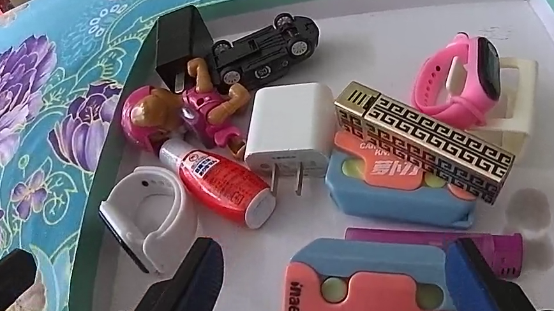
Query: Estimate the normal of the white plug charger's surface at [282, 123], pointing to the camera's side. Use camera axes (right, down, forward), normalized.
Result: x=-0.27, y=-0.49, z=-0.83
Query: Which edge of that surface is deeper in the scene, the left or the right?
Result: The left edge
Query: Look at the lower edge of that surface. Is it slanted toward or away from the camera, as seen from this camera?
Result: Toward the camera
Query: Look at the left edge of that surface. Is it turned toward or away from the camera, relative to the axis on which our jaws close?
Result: Away from the camera
